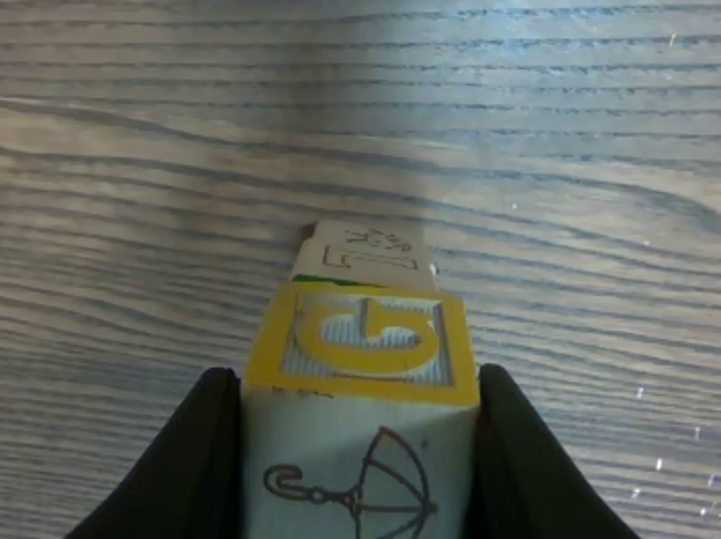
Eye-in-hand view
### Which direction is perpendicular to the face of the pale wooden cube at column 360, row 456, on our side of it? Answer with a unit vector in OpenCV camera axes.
[-0.01, 0.34, -0.94]

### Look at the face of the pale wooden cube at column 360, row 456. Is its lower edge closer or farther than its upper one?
farther

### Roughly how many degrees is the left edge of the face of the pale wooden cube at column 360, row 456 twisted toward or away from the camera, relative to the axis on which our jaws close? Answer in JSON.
{"direction": "away", "degrees": 2}

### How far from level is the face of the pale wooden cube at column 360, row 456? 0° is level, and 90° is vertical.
4 degrees

